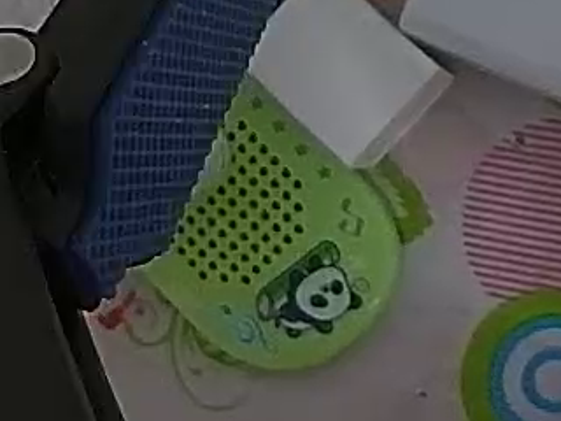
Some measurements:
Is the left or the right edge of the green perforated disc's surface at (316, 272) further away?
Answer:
left
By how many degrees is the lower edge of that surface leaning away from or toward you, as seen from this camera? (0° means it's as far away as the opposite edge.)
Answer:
away by 6°
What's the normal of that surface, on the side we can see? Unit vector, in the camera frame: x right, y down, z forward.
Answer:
[-0.34, 0.05, -0.94]
